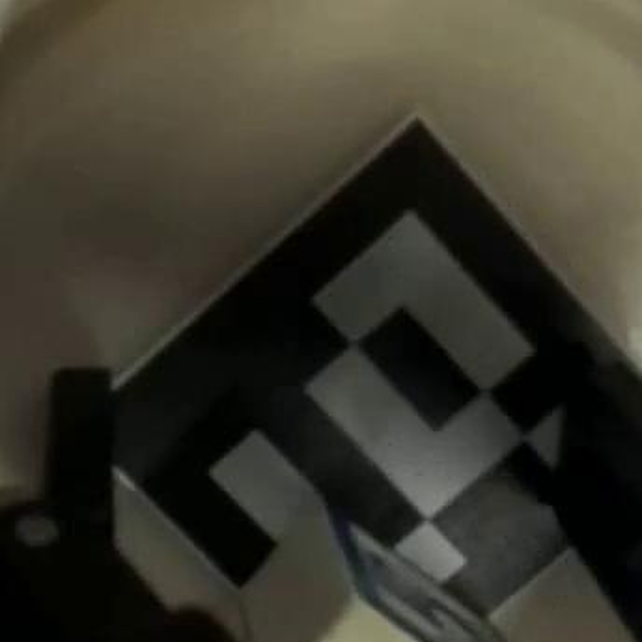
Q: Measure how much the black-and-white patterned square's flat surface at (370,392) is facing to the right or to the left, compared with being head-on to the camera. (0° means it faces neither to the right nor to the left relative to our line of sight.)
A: right by 14°
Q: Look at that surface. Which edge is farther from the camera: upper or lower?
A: lower
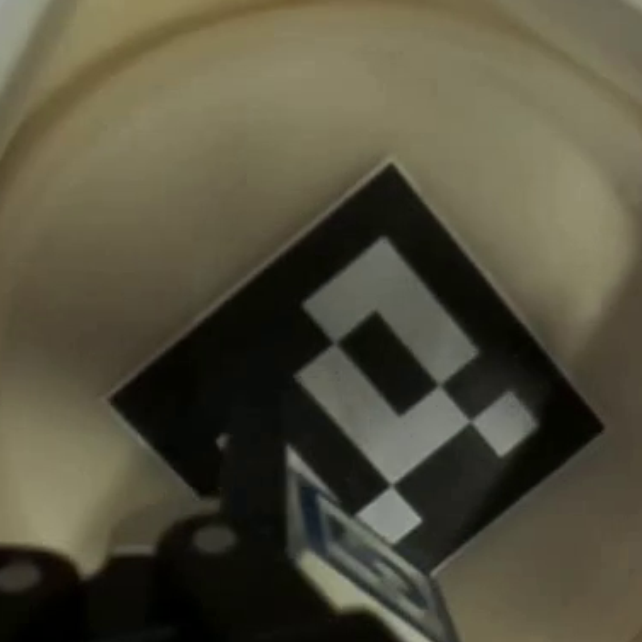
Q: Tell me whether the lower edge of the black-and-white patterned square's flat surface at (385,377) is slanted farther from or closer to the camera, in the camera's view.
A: farther
